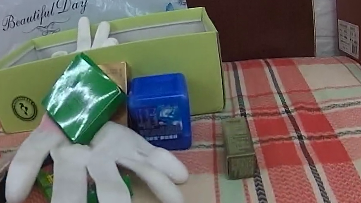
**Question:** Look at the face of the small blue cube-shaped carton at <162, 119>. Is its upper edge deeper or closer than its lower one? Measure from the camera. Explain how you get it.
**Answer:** Normal (right, down, forward): x=0.03, y=0.39, z=-0.92
Result: Closer.

